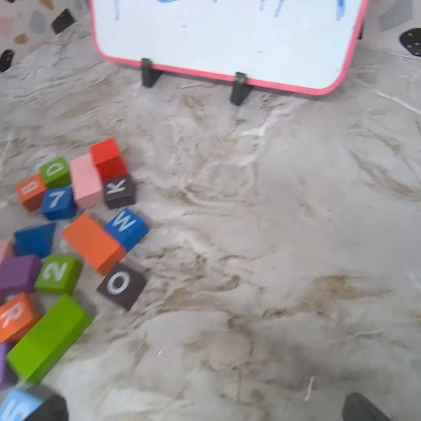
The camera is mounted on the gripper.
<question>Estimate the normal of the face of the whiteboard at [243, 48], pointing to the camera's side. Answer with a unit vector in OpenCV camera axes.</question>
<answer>[-0.43, 0.35, -0.83]</answer>
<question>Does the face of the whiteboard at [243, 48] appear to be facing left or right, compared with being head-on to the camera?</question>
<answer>left</answer>
